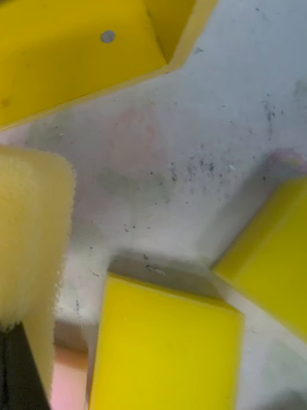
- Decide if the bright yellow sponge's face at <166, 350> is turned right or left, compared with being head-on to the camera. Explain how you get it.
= Normal (right, down, forward): (0.18, -0.03, -0.98)
Result: right
